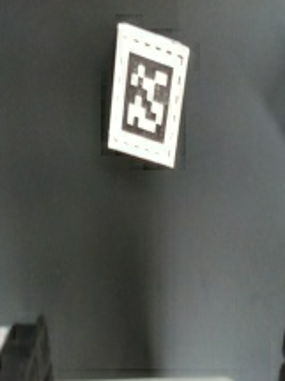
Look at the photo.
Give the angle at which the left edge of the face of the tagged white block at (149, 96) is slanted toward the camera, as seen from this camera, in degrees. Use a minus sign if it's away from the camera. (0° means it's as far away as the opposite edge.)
1
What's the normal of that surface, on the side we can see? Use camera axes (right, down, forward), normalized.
[0.00, 0.31, -0.95]
